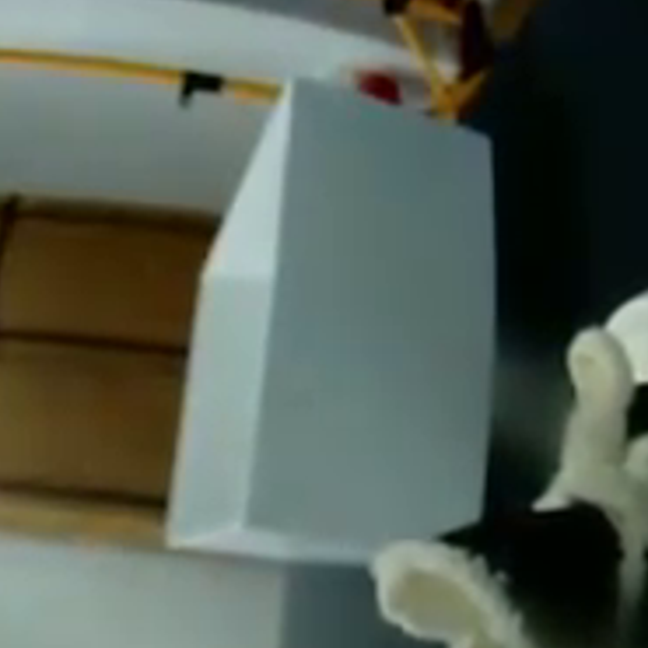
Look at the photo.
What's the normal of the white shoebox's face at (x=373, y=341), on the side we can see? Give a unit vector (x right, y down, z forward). [0.32, -0.30, -0.90]
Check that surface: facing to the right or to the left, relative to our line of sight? right
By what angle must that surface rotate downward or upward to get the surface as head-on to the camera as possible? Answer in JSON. {"turn": "down", "degrees": 17}
